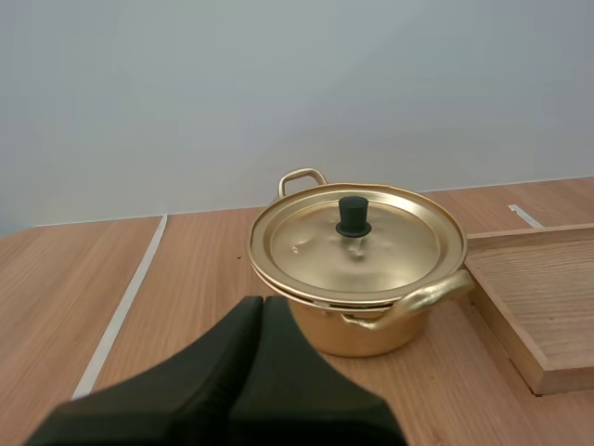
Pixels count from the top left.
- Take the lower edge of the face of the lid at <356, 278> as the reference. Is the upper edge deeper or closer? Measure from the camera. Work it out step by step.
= Normal (right, down, forward): x=-0.08, y=-0.86, z=-0.51
Result: Deeper.
